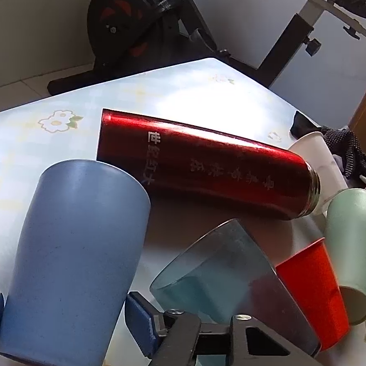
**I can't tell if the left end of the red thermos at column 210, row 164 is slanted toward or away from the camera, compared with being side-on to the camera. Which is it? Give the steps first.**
Ends: left column 97, row 137; right column 318, row 201
Axis, right to left (right, down, forward): x=-0.93, y=-0.22, z=-0.31
Result: Toward

